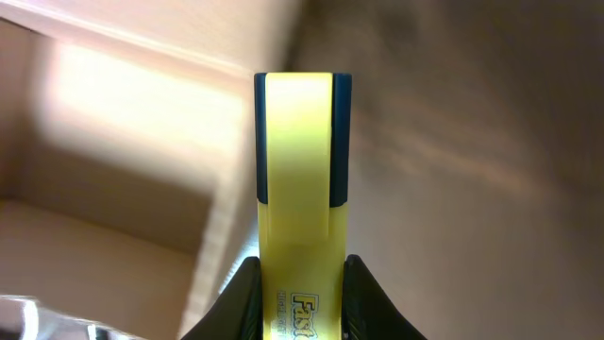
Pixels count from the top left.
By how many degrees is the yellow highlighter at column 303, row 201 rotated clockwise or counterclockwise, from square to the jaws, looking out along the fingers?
Counterclockwise by 1 deg

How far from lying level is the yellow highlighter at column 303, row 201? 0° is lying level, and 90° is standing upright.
4 deg

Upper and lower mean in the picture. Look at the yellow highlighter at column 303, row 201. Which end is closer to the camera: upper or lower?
The upper end

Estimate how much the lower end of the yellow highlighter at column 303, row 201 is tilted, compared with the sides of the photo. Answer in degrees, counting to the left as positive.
0

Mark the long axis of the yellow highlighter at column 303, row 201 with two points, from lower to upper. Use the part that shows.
column 304, row 339 and column 303, row 73

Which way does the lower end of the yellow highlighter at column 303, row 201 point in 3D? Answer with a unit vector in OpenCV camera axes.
[0.01, 0.98, 0.18]

